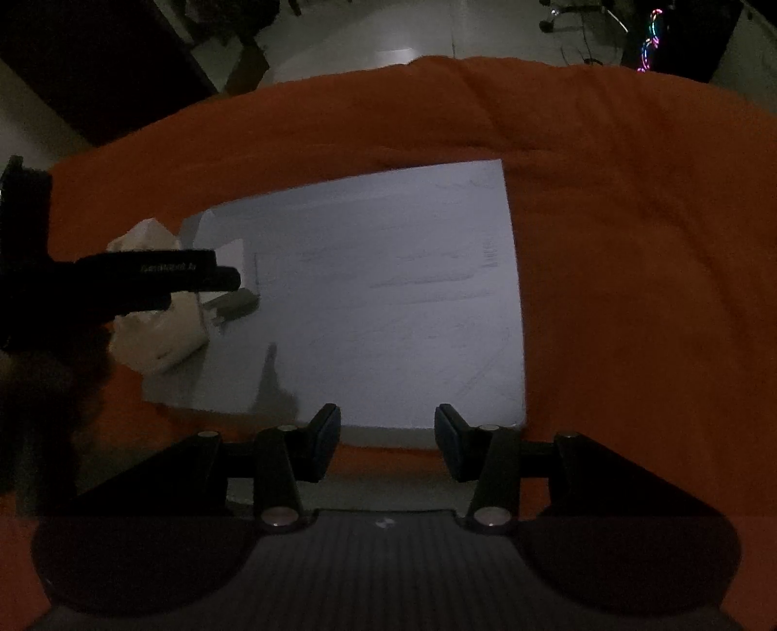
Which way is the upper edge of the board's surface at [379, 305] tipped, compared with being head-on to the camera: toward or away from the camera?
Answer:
Away from the camera
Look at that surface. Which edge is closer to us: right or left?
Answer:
The right edge
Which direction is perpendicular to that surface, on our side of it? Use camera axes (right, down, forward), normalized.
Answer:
[-0.26, -0.33, -0.91]
